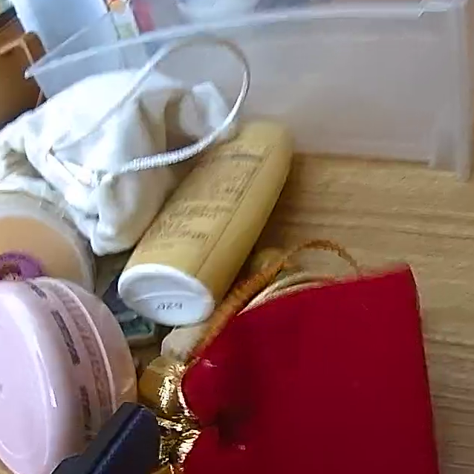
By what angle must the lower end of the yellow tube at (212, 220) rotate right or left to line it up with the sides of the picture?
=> Turn it 34° right.
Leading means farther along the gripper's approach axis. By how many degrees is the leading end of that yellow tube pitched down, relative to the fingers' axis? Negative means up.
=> -32
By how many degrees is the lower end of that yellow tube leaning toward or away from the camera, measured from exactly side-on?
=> 44° toward.
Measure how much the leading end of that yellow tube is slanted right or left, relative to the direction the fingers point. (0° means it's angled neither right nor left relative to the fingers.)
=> 15° right.
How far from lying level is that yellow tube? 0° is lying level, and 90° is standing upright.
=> 6°.
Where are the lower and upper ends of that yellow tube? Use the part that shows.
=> (148, 321) and (282, 123)
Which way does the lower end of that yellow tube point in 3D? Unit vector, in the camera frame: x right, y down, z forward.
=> (-0.39, 0.65, -0.65)
